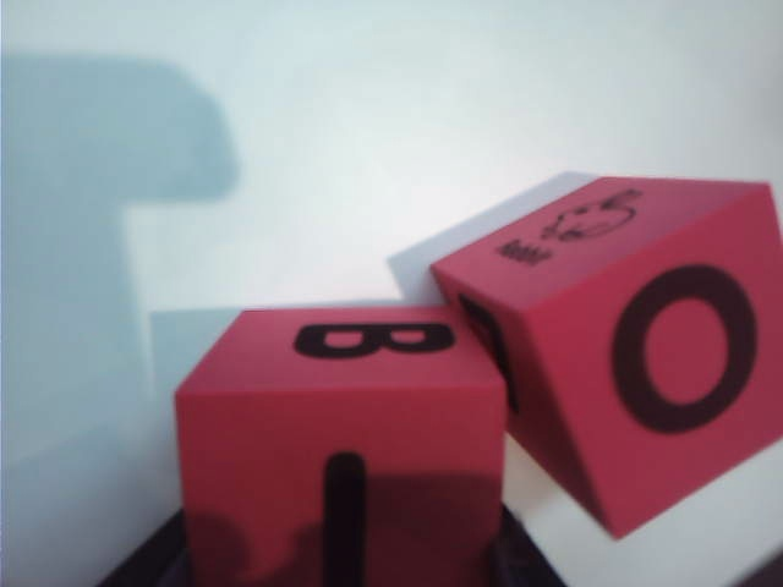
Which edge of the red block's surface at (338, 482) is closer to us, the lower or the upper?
upper
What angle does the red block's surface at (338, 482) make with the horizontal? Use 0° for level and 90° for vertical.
9 degrees
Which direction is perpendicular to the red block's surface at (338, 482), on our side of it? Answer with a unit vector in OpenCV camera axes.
(0.07, 0.18, -0.98)
